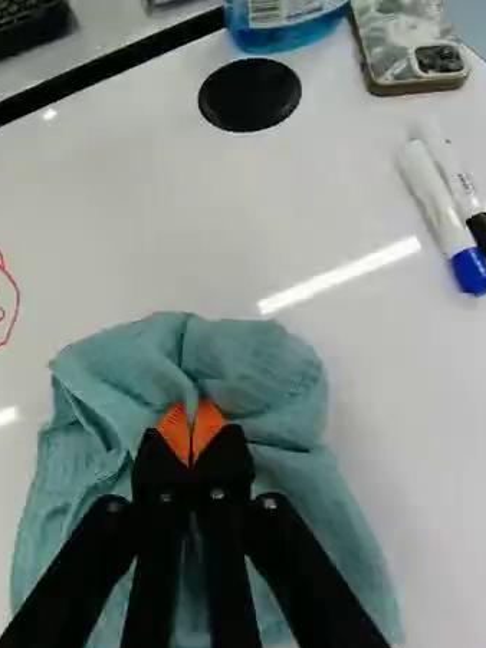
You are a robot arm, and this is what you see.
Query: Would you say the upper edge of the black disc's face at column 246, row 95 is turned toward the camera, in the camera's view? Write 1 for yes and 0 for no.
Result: 0
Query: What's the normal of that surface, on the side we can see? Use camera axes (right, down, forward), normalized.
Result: x=0.01, y=-0.38, z=-0.93
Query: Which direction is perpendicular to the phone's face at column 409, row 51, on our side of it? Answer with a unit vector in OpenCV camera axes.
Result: x=0.01, y=-0.39, z=-0.92
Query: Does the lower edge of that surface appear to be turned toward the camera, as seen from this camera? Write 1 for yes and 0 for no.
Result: 1
